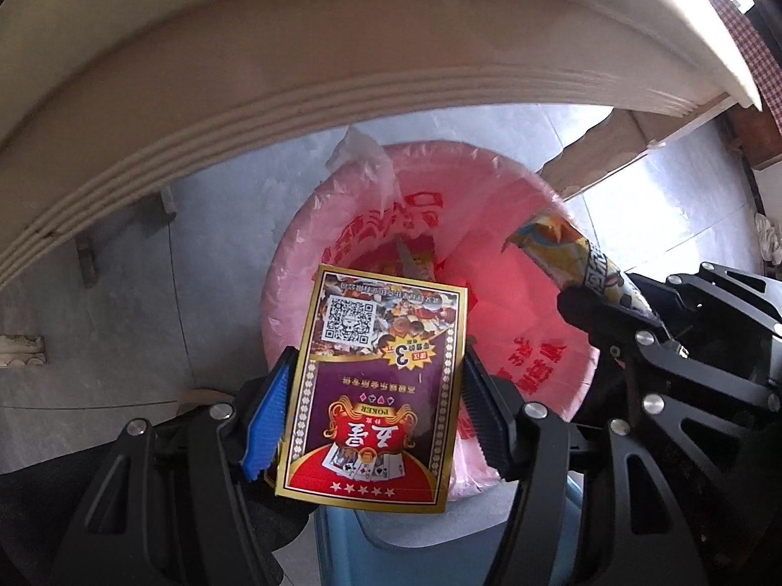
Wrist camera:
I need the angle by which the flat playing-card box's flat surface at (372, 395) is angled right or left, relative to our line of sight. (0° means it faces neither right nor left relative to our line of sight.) 5 deg right.
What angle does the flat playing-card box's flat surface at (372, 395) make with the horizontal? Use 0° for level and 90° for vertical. 17 deg.
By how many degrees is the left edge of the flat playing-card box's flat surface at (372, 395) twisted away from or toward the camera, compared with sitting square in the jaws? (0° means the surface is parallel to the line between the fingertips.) 5 deg toward.
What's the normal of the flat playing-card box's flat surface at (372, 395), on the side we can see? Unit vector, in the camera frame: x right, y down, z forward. [0.14, -0.35, -0.93]
